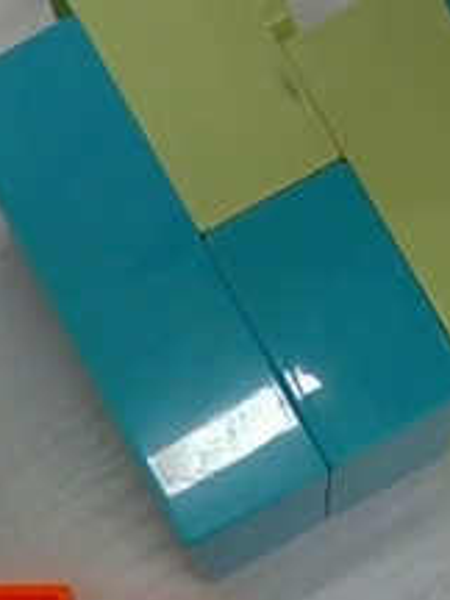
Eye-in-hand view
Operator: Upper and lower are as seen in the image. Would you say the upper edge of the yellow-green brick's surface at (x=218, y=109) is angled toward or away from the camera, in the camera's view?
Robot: Away from the camera.
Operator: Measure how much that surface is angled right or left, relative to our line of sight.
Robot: 6 degrees left.
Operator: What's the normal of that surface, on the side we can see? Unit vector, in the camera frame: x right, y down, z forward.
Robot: x=-0.08, y=-0.37, z=-0.92
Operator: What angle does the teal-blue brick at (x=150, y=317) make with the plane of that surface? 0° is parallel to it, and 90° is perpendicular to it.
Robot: 0 degrees.
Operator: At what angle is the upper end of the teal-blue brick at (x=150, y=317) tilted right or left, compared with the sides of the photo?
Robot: 30 degrees left.
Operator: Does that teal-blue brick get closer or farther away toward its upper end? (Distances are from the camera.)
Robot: Farther away.
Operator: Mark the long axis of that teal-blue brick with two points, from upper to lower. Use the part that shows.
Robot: (x=1, y=55) and (x=279, y=544)
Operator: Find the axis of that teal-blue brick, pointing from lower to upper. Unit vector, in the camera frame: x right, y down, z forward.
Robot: x=-0.48, y=-0.80, z=0.36
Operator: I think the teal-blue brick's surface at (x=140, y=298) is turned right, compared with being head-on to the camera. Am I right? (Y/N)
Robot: N
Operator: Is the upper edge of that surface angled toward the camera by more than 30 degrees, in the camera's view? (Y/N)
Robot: N
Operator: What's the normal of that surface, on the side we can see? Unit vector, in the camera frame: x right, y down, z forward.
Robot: x=-0.09, y=-0.36, z=-0.93
